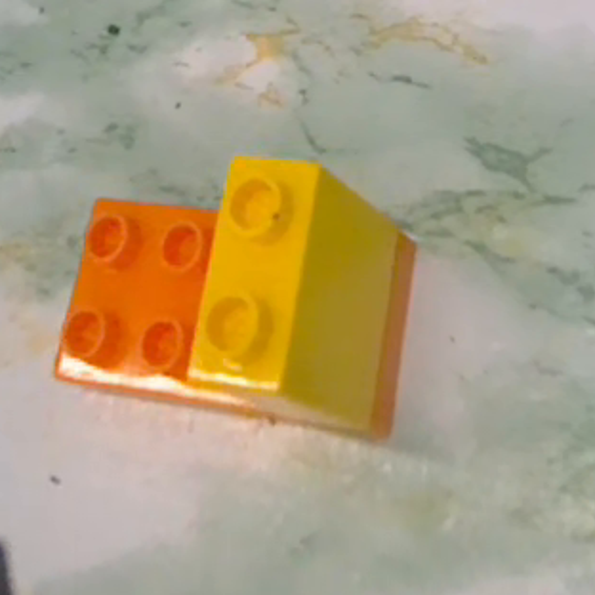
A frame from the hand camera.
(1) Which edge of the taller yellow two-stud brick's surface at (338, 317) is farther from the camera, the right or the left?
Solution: The right edge.
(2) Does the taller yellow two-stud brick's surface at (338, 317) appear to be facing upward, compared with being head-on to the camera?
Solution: Nope.
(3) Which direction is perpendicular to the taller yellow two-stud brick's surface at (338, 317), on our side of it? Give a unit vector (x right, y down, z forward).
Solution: x=0.90, y=0.13, z=-0.42
